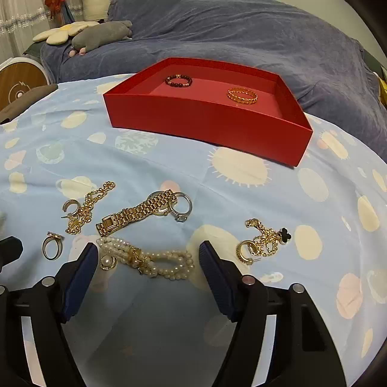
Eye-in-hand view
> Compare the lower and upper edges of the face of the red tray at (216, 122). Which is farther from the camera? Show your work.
Normal (right, down, forward): [-0.29, 0.75, -0.60]
Result: the lower edge
